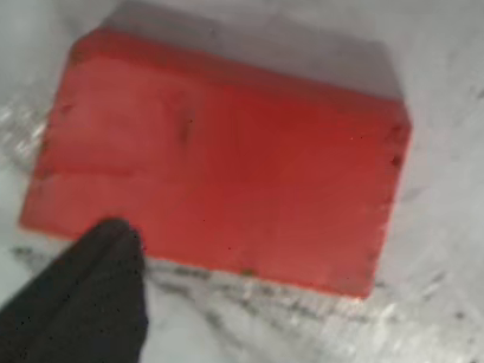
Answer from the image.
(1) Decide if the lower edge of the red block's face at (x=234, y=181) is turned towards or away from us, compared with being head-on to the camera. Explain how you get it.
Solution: Normal (right, down, forward): [-0.09, 0.31, -0.95]
Result: Away
